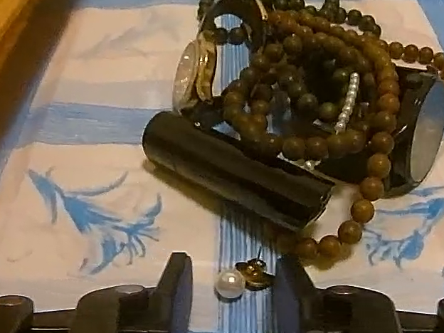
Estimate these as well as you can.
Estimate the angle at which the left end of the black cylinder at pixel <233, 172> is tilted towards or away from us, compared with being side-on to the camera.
29 degrees away.

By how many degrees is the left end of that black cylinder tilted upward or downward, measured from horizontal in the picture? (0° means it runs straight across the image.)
25 degrees up.

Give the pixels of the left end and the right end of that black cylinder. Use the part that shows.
<144, 130> and <322, 213>

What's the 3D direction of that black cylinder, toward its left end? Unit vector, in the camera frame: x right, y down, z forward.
(-0.79, -0.37, 0.49)

